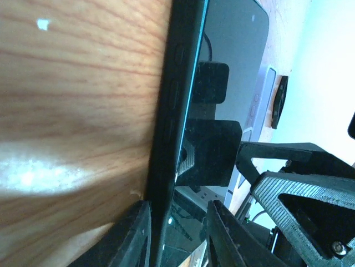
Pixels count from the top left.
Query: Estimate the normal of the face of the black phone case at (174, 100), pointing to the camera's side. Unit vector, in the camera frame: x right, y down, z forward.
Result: [-0.28, 0.19, -0.94]
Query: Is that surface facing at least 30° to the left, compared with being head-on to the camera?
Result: No
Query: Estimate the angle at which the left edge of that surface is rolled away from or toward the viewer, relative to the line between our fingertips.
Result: 16° away
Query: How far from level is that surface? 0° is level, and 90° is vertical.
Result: 75°
